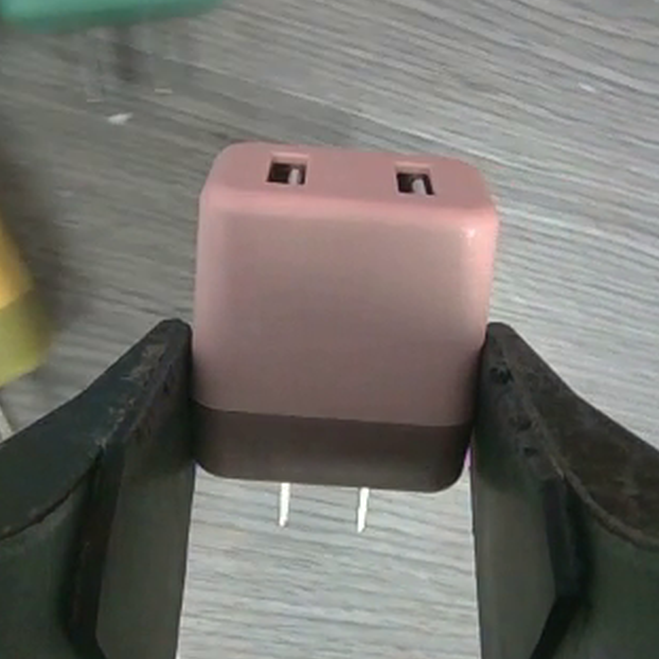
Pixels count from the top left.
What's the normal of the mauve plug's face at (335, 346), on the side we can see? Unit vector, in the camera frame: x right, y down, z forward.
x=-0.01, y=0.42, z=-0.91
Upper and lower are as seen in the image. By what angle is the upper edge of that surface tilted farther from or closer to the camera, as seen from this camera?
26° closer.
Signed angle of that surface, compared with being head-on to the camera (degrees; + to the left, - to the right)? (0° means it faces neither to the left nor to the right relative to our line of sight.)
0
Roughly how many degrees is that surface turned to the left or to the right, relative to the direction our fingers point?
0°.
